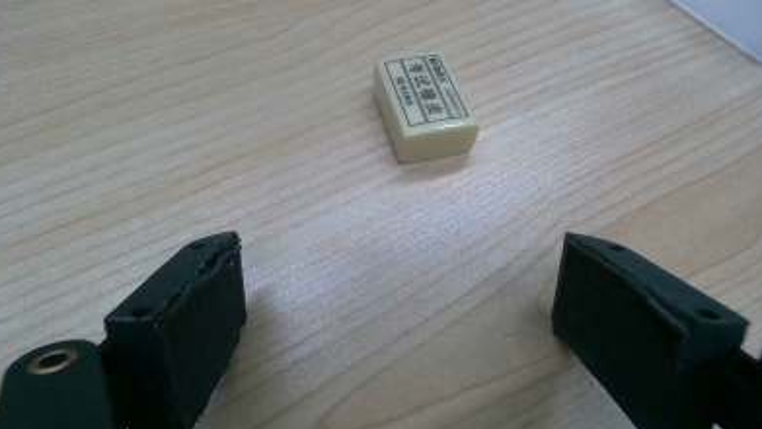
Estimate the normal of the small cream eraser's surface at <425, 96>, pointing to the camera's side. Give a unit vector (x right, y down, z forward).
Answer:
(0.03, -0.51, -0.86)
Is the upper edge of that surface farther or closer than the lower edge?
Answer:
Farther
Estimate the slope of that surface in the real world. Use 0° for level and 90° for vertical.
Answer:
1°
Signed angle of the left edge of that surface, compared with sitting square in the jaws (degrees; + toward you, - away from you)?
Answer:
-1
